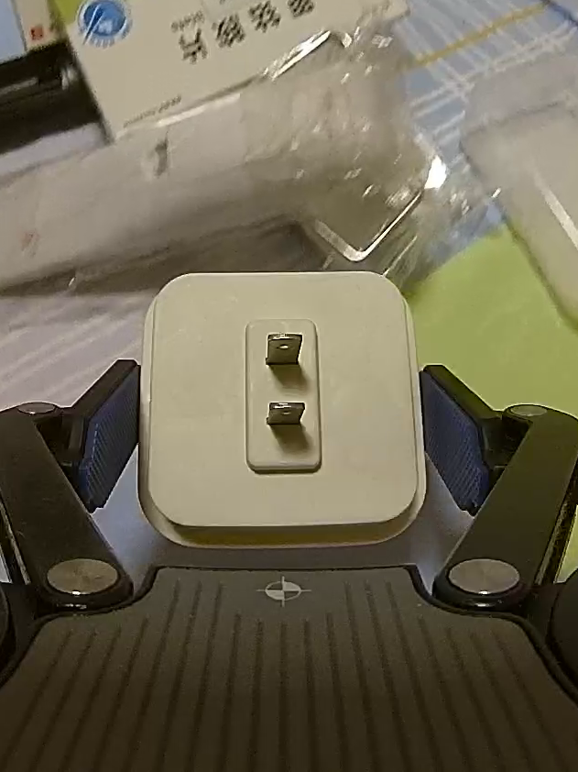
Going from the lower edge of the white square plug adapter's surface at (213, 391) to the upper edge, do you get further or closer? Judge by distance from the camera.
Further
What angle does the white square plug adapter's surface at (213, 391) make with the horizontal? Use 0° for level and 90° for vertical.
4 degrees
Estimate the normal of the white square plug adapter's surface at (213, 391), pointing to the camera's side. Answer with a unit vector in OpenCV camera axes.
(0.03, -0.25, -0.97)
